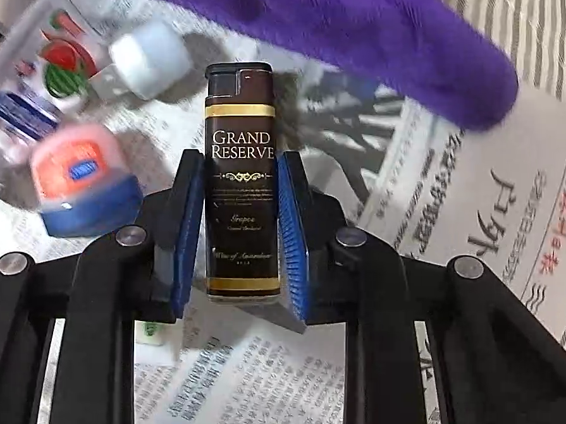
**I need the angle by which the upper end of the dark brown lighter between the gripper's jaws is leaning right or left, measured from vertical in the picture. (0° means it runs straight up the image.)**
left by 3 degrees

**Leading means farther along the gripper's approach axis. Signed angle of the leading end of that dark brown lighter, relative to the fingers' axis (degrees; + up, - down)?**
50

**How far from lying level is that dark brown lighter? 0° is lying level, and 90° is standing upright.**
4 degrees

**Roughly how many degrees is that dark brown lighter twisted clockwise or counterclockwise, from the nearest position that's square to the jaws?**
counterclockwise by 4 degrees

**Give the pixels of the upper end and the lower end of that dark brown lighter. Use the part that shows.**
column 235, row 63 and column 246, row 302

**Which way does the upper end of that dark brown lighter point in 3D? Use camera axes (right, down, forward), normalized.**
(-0.07, -1.00, 0.04)

